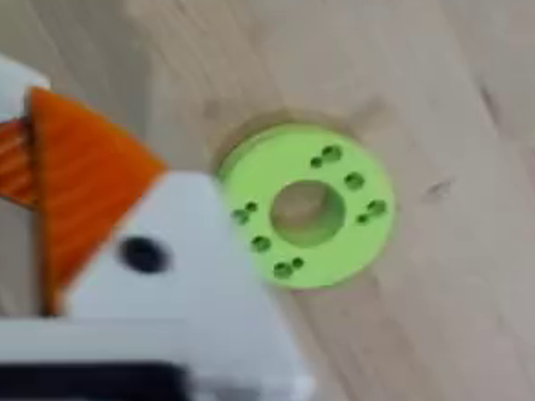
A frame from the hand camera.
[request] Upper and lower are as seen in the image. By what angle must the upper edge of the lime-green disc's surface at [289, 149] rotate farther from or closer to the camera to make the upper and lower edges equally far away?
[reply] turn it 20 deg farther from the camera
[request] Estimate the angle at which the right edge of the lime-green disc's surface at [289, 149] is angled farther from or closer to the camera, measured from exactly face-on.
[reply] 19 deg farther
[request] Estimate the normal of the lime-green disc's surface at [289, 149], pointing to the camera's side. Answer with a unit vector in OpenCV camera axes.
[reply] (0.28, 0.40, -0.87)
